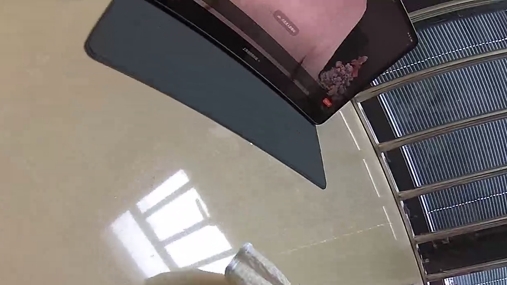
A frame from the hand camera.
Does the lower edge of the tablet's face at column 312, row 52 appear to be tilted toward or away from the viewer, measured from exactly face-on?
Away

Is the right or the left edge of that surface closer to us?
Left

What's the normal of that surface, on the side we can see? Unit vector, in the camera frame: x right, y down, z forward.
(0.35, 0.61, -0.71)

